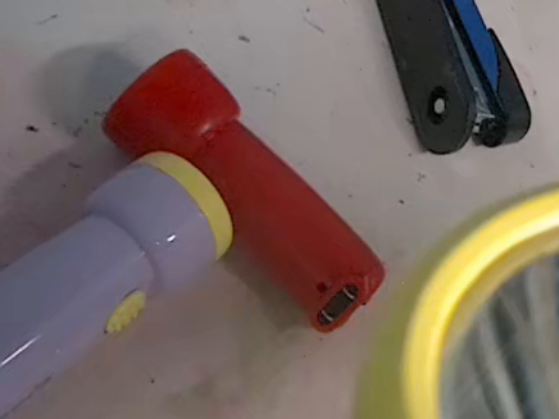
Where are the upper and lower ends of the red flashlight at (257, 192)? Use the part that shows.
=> (147, 69) and (360, 308)
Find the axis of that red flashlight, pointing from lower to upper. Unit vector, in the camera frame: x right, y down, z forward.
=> (-0.67, -0.74, 0.01)
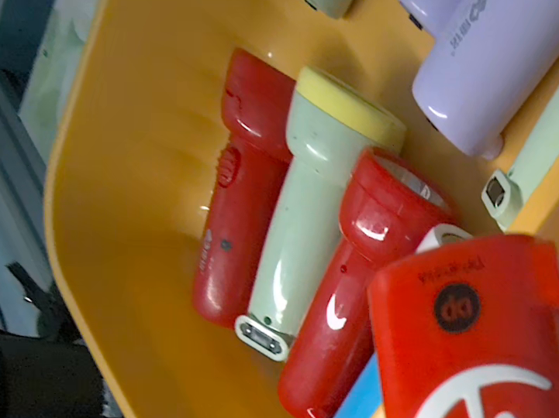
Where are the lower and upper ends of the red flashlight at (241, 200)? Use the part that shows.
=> (215, 324) and (270, 64)
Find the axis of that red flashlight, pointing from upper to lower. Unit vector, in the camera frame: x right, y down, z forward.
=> (-0.31, 0.92, 0.24)
